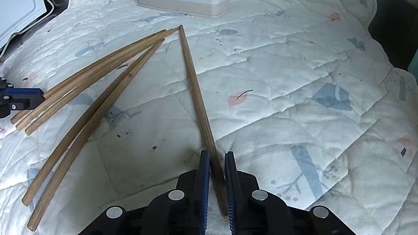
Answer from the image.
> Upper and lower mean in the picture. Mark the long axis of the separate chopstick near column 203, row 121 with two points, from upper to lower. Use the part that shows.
column 180, row 25 and column 229, row 215
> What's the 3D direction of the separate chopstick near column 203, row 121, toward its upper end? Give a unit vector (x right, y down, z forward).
x=-0.21, y=-0.75, z=0.63
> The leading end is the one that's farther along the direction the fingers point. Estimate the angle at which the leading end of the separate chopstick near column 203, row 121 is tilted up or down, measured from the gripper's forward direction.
Up by 33°
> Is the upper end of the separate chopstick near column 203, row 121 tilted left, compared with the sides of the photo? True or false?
True
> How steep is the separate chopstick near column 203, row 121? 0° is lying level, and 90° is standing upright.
0°
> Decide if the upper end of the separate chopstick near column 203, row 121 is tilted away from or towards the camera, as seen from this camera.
Away from the camera
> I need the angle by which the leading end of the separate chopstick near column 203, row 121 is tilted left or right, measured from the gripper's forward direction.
Left by 16°
